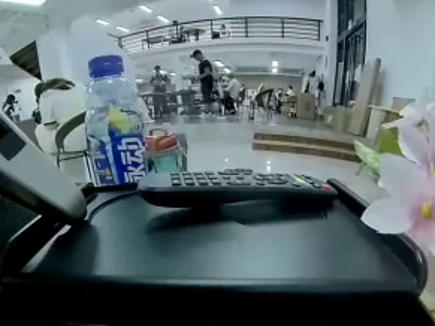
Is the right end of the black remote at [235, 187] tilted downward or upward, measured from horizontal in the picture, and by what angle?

1° up

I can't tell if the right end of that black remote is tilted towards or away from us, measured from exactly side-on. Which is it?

Away

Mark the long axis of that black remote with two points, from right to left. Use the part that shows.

[336, 189] and [138, 192]

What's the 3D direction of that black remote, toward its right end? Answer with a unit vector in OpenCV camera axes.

x=0.98, y=-0.01, z=0.21

